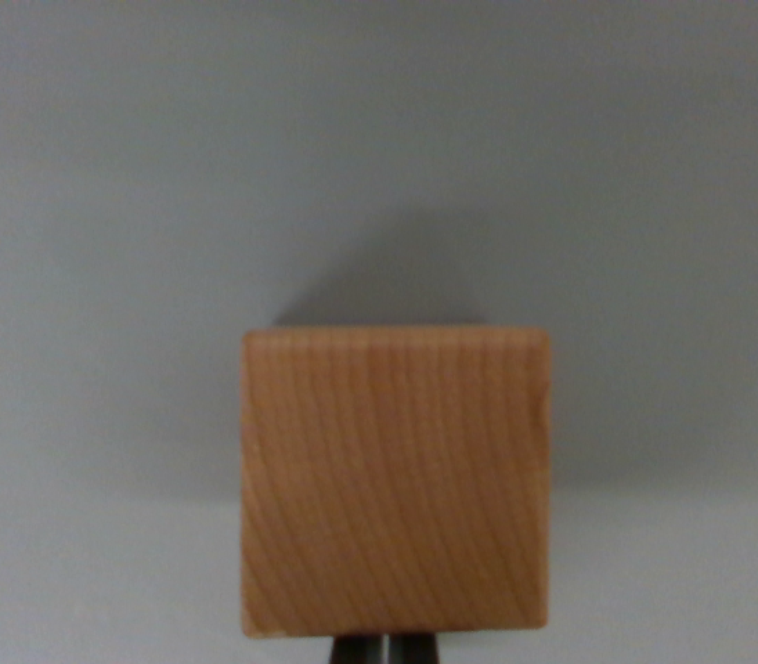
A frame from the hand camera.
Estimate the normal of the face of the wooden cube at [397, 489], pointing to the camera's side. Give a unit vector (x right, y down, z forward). [0.02, 0.10, -1.00]
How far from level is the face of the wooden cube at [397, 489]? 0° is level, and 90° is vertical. 4 deg
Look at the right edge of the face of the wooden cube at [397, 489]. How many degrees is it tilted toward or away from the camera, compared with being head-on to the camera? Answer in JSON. {"direction": "away", "degrees": 2}
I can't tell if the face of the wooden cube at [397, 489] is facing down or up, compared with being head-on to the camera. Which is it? Down
